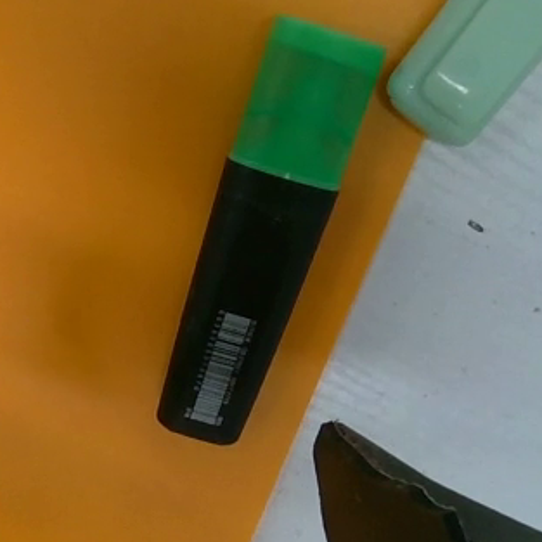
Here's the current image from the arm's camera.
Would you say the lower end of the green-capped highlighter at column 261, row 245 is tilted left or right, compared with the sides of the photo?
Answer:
Left
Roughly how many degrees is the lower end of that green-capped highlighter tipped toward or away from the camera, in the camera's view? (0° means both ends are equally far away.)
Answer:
14° away
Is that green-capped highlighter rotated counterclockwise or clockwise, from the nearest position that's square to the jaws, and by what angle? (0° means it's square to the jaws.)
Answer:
17° clockwise
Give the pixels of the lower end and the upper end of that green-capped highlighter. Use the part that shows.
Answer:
column 194, row 437 and column 336, row 31
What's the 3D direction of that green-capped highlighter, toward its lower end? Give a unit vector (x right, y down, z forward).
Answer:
[-0.32, 0.91, 0.25]
